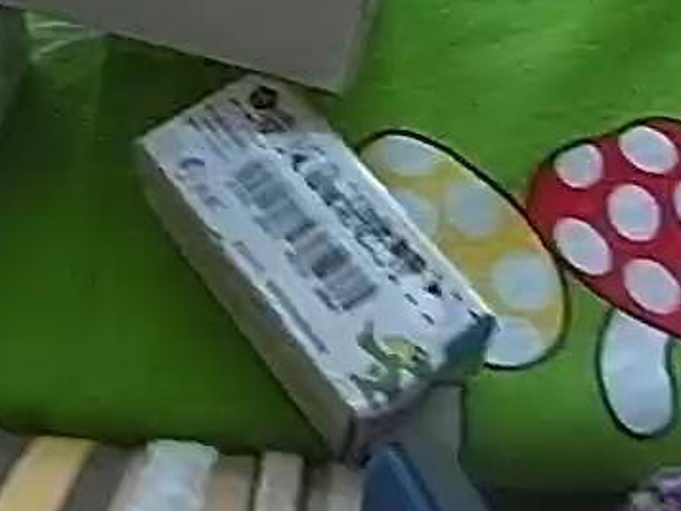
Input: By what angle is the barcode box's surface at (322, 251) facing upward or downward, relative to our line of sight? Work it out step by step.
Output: Normal (right, down, forward): (0.02, -0.48, -0.88)
Result: Up by 29°
